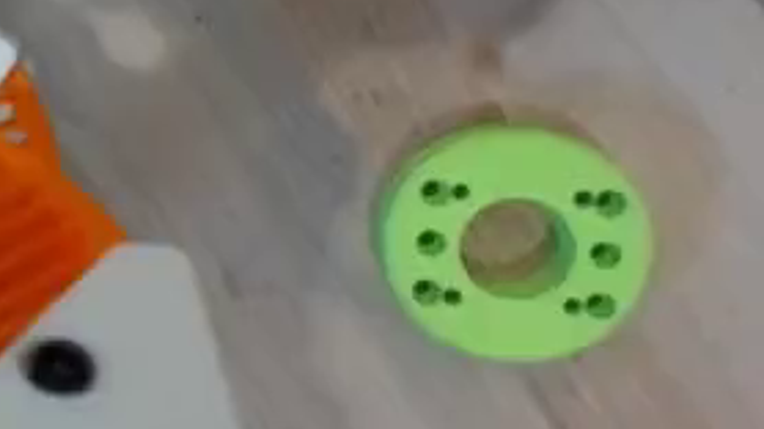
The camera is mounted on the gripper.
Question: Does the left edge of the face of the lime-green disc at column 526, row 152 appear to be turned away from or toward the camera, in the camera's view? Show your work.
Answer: Normal (right, down, forward): [0.19, 0.22, -0.96]
Result: toward the camera

